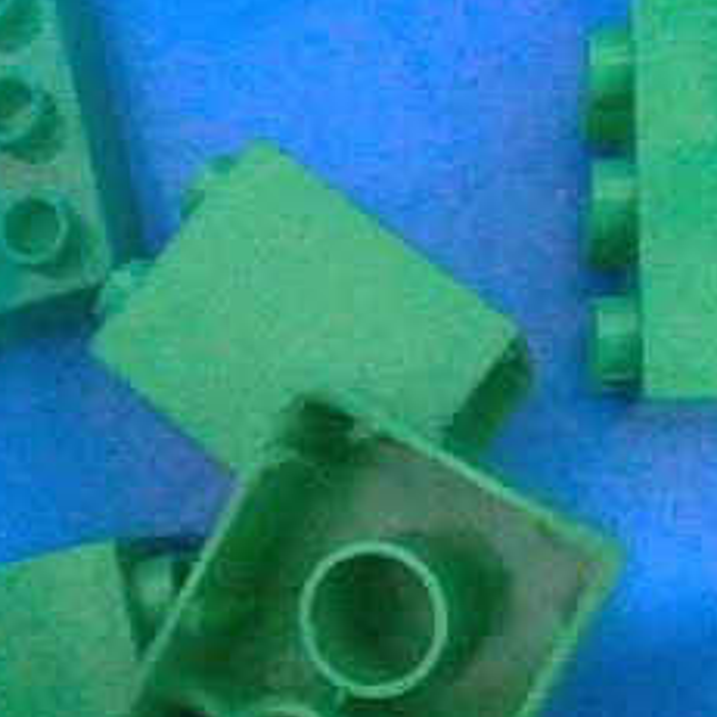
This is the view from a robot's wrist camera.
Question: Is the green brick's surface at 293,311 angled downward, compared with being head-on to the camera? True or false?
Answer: False.

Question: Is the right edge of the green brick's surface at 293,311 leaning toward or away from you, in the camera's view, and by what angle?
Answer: 12 degrees toward.

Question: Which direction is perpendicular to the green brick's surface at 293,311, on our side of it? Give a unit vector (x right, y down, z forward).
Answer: [-0.16, -0.14, -0.98]

